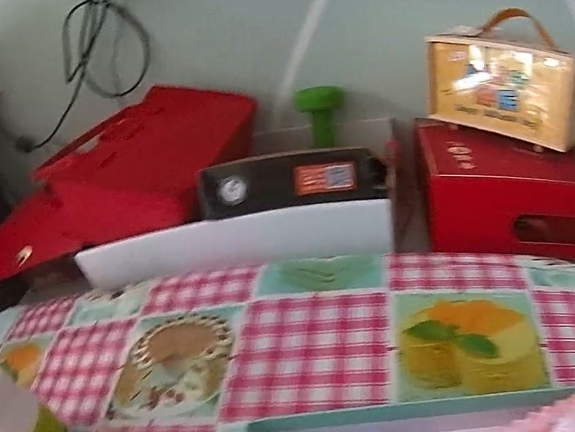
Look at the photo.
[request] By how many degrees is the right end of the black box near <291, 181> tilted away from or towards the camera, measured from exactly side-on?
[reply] 7° towards
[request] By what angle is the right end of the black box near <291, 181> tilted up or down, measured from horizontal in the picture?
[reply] 8° up
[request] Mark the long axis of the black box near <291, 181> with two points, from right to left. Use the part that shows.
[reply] <387, 171> and <196, 198>
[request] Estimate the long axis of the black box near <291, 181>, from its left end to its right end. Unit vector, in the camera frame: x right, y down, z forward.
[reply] (0.98, -0.12, -0.13)
